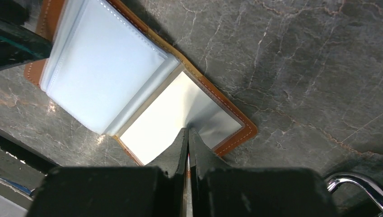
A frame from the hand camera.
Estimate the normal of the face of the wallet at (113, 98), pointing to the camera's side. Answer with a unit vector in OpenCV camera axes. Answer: (-0.12, 0.44, -0.89)
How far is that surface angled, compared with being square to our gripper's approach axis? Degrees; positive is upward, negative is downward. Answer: 24
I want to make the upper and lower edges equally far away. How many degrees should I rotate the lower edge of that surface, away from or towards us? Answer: turn it towards us by 26°
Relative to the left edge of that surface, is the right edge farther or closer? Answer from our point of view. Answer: closer
